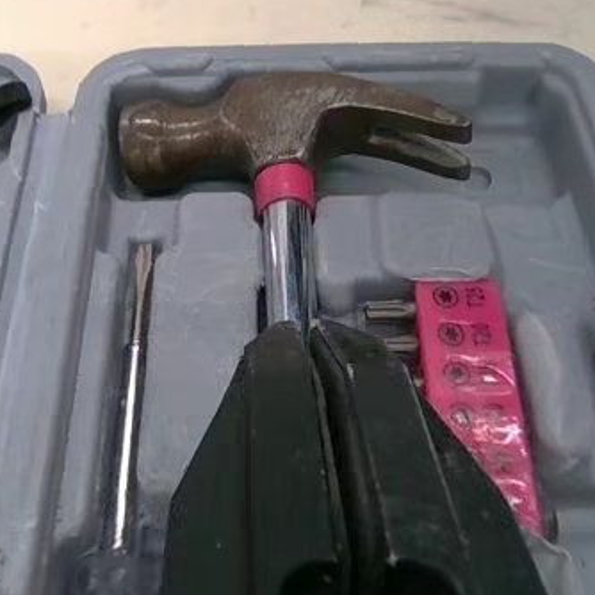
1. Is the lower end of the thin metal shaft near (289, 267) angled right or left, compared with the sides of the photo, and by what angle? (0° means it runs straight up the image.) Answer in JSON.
{"direction": "right", "degrees": 3}
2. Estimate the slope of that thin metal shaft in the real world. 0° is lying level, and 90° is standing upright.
1°
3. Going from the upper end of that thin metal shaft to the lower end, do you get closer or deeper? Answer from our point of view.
closer
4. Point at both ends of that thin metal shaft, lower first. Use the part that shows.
(293, 334) and (285, 200)
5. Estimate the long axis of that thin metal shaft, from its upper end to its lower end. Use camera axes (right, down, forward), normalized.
x=0.05, y=0.83, z=-0.56
